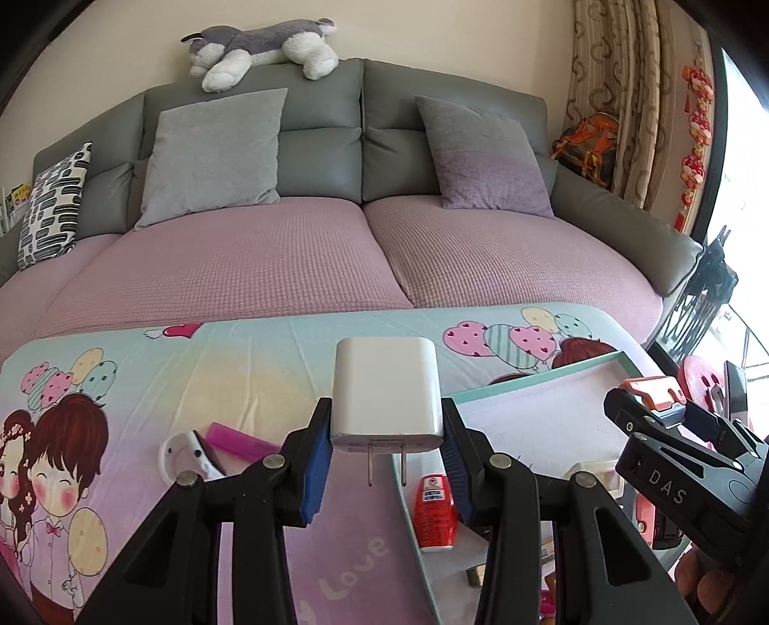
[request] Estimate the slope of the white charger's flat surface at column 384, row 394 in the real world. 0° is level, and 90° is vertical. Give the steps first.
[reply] Normal (right, down, forward): x=0.07, y=-0.62, z=-0.78
Up: x=0.08, y=-0.79, z=-0.61
Result: 14 deg.
